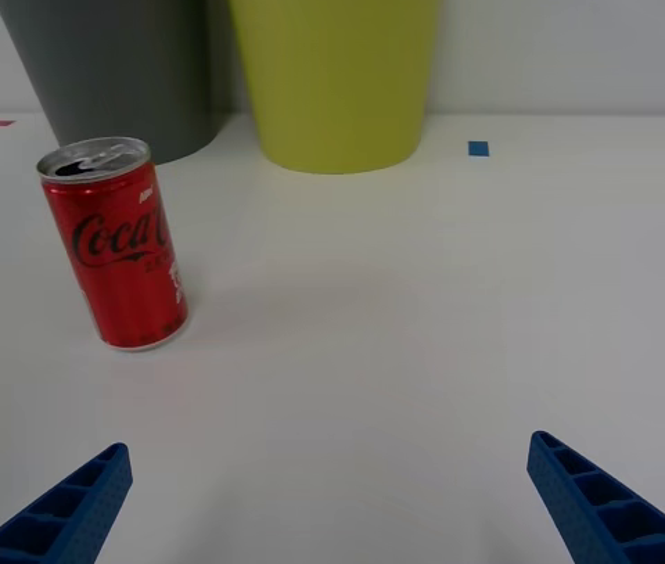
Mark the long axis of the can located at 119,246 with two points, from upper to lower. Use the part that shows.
84,141 and 152,345
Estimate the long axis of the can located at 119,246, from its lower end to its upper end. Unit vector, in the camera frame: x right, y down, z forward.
[-0.07, -0.83, -0.55]
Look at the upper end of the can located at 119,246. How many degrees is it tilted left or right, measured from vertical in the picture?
18 degrees left.
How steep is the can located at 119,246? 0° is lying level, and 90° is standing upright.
88 degrees.
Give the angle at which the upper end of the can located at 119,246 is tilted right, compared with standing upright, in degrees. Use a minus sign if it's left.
-2
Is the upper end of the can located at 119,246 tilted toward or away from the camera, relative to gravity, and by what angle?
2 degrees away.
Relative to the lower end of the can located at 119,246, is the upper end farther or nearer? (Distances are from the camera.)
Nearer.
